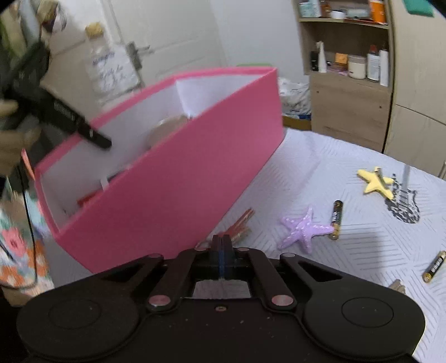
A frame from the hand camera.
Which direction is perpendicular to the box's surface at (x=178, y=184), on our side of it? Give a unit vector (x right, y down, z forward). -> [0.78, 0.26, -0.57]
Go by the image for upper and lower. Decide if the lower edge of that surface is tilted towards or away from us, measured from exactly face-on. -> Away.
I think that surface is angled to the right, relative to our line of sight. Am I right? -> Yes.
